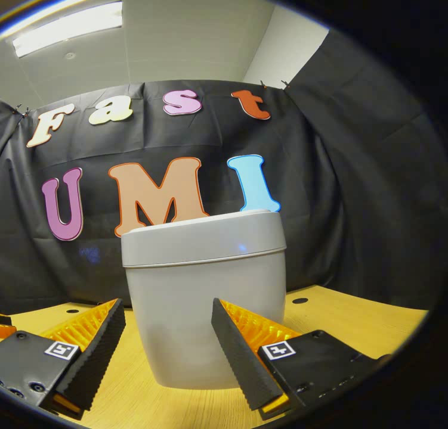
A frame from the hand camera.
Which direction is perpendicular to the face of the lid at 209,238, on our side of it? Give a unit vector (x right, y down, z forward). [0.04, -0.15, -0.99]
